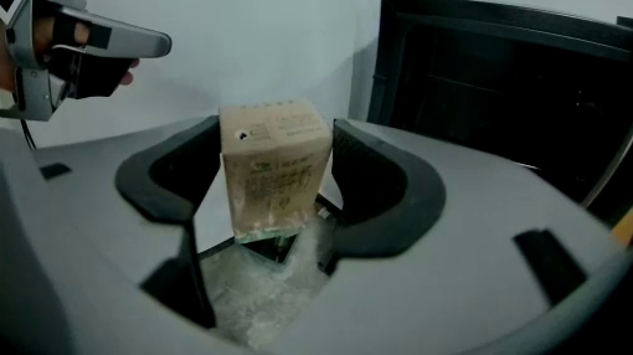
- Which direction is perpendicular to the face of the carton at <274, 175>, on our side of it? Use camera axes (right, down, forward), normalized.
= [0.40, 0.76, -0.51]
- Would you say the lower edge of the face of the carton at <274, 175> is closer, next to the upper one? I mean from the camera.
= No.
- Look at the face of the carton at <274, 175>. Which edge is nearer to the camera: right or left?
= Left.
